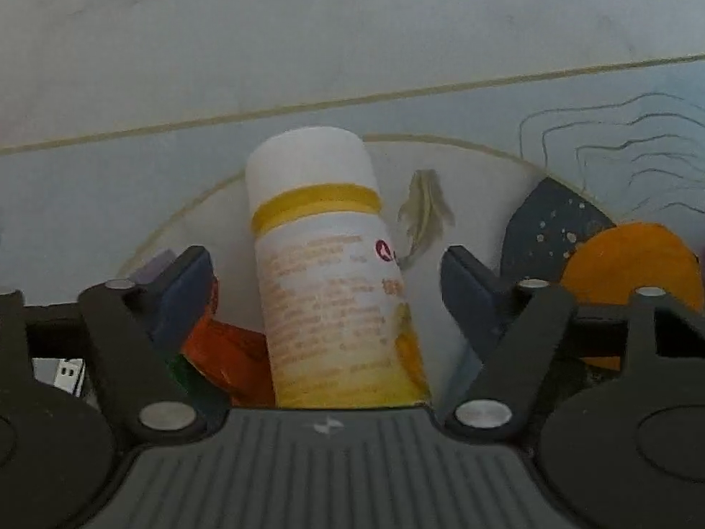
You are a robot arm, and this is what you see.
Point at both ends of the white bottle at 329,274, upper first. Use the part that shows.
302,128 and 357,419
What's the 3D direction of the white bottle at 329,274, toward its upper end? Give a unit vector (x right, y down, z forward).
x=-0.19, y=-0.93, z=0.32
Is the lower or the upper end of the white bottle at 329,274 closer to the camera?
lower
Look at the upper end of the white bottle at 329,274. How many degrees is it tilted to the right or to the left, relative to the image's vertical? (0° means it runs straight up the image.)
left by 11°
